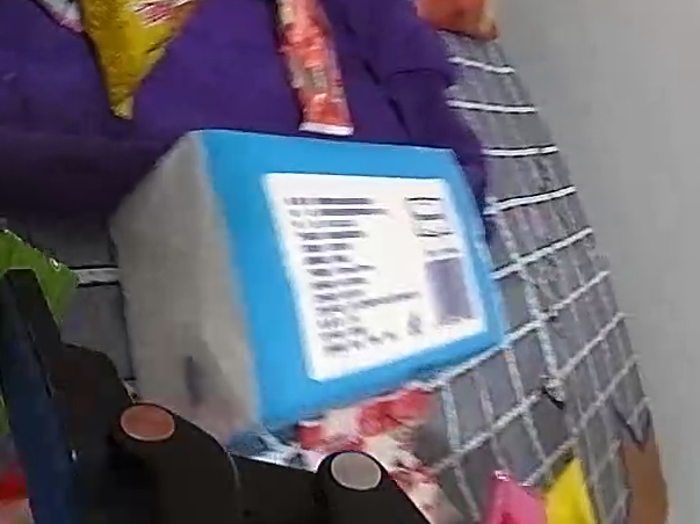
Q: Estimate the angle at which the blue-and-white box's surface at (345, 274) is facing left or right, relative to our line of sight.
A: Right by 51 degrees
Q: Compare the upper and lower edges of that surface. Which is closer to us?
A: The lower edge
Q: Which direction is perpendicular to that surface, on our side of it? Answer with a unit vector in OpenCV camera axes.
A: [0.73, -0.34, -0.59]
